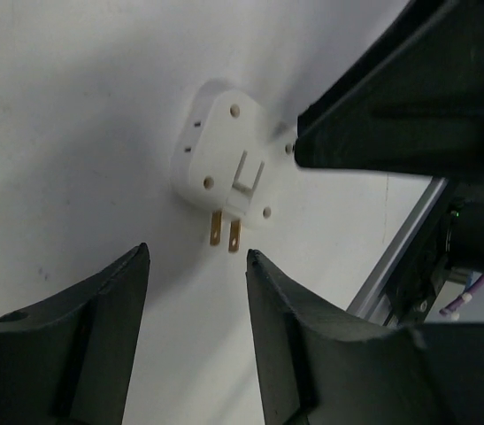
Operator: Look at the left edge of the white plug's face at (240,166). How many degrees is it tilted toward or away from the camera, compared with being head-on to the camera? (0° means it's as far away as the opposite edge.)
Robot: toward by 39°
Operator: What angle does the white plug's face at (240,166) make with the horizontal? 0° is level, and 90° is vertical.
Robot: 1°
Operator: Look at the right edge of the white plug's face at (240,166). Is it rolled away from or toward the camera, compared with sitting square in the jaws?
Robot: away
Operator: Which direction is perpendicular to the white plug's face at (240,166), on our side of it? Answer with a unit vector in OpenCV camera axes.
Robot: x=0.64, y=0.11, z=-0.76
